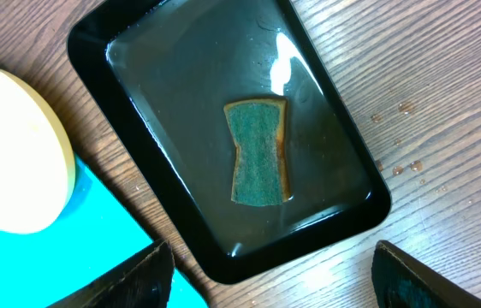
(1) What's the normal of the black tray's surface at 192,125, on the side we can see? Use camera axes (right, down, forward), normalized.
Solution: (-0.25, 0.22, -0.94)
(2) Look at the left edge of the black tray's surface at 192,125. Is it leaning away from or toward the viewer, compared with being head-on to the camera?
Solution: away
